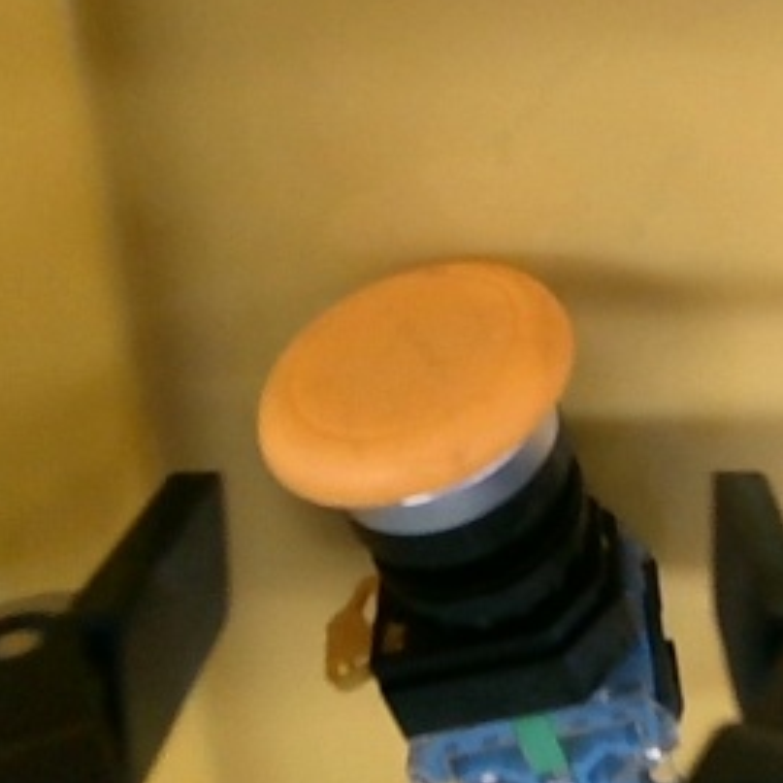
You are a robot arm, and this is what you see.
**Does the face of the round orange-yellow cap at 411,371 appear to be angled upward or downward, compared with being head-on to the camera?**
Upward

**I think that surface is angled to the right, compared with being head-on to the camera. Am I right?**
No

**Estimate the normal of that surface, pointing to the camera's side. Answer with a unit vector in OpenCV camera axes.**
(-0.28, -0.62, -0.73)

